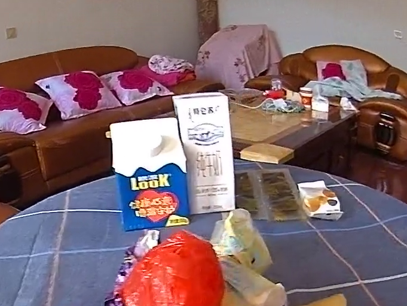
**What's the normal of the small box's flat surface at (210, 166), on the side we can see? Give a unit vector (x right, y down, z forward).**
[0.13, 0.25, -0.96]

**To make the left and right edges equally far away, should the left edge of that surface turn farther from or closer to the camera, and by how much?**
Turn it 9 deg farther from the camera.

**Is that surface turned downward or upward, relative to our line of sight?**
Downward.

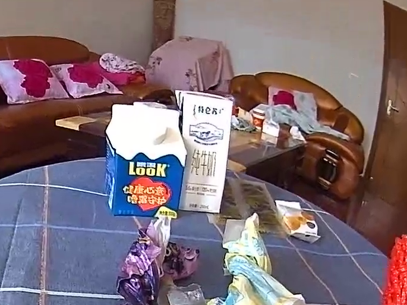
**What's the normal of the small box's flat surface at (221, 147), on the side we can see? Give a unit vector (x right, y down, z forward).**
[0.26, 0.26, -0.93]

